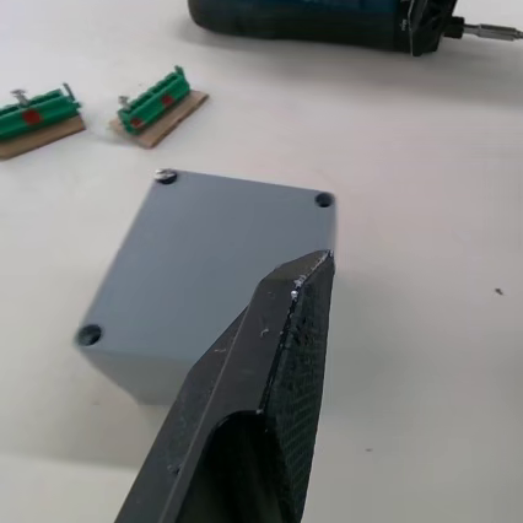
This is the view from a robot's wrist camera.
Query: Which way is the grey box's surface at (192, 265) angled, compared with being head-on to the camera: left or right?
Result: Left
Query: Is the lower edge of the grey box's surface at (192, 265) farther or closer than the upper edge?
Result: Closer
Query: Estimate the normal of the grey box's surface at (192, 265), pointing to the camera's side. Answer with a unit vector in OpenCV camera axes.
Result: x=-0.11, y=-0.52, z=-0.85
